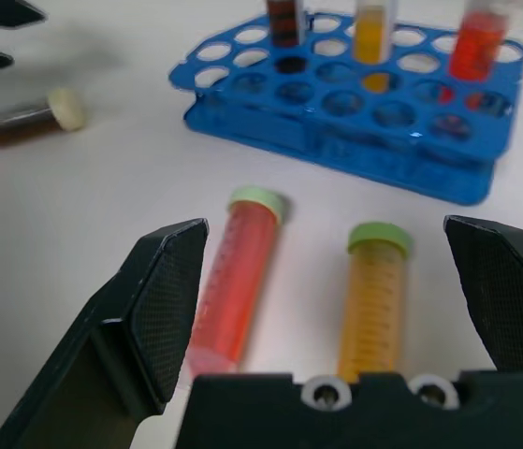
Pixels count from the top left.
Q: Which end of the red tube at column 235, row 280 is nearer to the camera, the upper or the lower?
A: Lower
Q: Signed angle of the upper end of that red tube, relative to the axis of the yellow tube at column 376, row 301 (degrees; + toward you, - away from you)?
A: -1
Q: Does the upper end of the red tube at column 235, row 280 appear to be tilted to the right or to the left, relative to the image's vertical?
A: Right
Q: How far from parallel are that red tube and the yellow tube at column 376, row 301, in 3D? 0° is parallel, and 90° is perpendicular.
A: 1 degree
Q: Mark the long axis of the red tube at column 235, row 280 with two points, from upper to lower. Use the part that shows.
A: column 264, row 189 and column 204, row 379
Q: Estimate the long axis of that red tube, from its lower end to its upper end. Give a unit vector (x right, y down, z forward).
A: (0.26, -0.84, 0.48)
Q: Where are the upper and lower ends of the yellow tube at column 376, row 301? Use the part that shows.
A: column 385, row 222 and column 367, row 385
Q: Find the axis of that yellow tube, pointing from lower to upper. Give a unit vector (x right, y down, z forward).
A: (0.25, -0.85, 0.47)
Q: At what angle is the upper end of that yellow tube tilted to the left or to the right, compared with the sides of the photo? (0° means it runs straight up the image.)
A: Right by 6 degrees
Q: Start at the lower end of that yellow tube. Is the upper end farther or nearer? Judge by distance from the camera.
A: Farther
